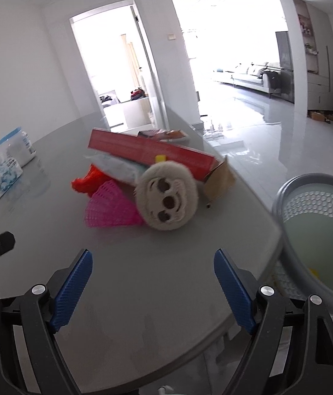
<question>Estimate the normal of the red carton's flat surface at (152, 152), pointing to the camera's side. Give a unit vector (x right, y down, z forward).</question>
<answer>x=-0.37, y=0.02, z=-0.93</answer>
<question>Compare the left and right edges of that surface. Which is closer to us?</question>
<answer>The right edge</answer>
